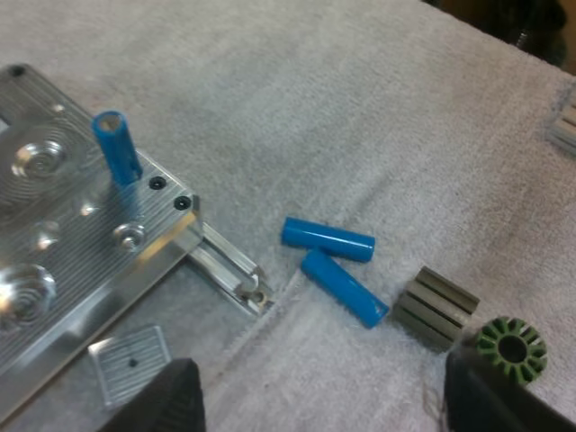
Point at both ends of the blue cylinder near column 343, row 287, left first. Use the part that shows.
column 306, row 255 and column 381, row 319
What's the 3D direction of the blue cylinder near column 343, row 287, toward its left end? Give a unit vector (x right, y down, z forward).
x=-0.73, y=-0.60, z=0.34
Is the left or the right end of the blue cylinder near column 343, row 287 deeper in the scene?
the left end
